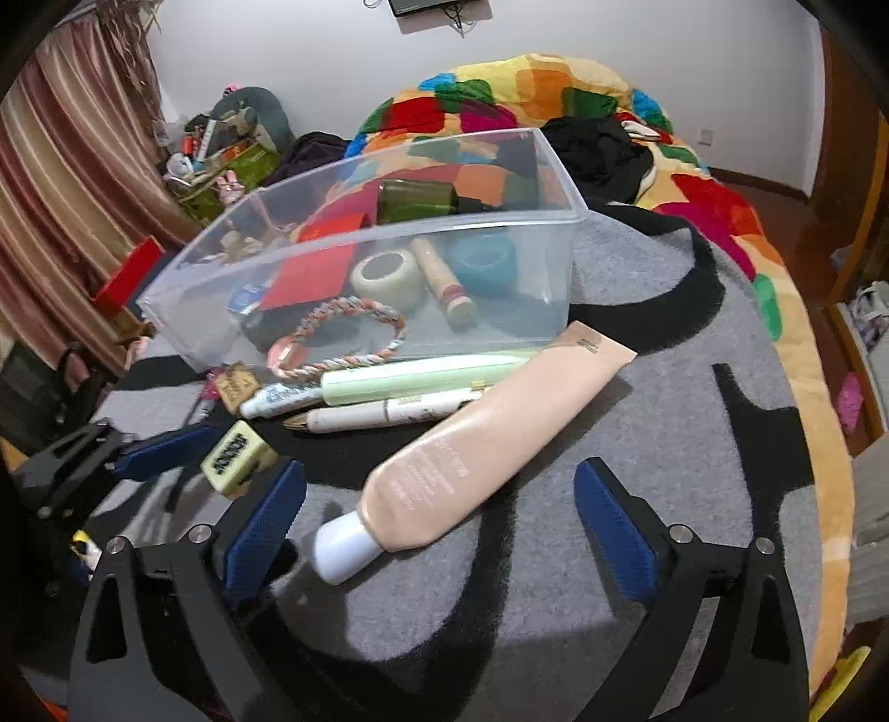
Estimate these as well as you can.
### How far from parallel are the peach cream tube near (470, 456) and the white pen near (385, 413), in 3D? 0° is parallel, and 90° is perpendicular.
33 degrees

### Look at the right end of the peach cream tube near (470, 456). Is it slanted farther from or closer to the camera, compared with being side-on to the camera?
farther

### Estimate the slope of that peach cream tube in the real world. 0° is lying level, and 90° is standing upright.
2 degrees

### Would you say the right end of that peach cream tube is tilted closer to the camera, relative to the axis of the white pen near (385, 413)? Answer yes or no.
no

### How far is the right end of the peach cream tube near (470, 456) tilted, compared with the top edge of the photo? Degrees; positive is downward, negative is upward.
-38

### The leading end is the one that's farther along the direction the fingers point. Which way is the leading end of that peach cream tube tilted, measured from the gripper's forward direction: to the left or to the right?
right

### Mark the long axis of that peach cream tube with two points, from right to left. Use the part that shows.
(615, 329) and (312, 568)

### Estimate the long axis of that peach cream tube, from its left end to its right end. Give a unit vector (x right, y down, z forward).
x=0.79, y=-0.56, z=0.26

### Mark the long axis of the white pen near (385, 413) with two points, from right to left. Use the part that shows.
(484, 397) and (285, 427)

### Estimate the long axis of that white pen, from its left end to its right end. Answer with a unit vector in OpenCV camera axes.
x=0.98, y=-0.17, z=-0.12

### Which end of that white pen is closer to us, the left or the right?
right

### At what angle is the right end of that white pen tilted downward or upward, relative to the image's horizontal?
up by 8 degrees

